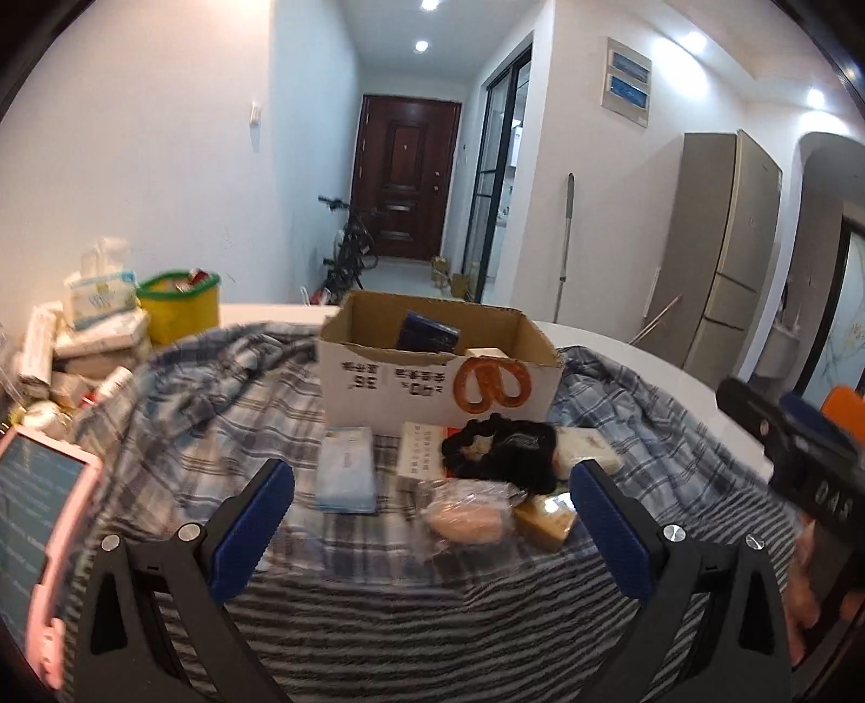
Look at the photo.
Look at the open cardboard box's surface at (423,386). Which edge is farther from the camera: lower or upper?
Lower

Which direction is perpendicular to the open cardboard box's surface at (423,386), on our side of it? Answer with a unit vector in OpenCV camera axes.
(0.01, 0.43, -0.90)

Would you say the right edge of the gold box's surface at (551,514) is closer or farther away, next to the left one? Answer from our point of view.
Farther away

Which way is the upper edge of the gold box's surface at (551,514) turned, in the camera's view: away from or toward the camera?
Away

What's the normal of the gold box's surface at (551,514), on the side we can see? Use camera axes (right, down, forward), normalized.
(0.11, -0.85, -0.51)

